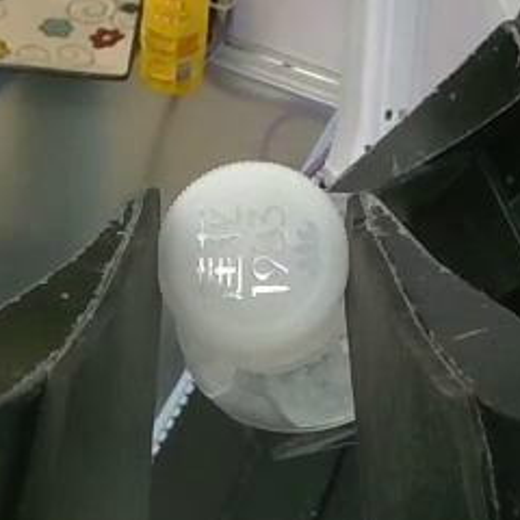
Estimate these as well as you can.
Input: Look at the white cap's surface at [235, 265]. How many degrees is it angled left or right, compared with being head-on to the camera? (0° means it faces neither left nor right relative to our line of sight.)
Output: right by 1 degree
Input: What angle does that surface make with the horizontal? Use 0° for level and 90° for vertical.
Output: 23 degrees
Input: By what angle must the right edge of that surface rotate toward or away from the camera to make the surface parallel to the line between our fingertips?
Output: turn it toward the camera by 4 degrees
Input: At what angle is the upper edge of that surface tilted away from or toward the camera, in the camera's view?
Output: away by 17 degrees
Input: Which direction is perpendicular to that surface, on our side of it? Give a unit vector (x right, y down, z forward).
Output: [0.05, -0.30, -0.95]
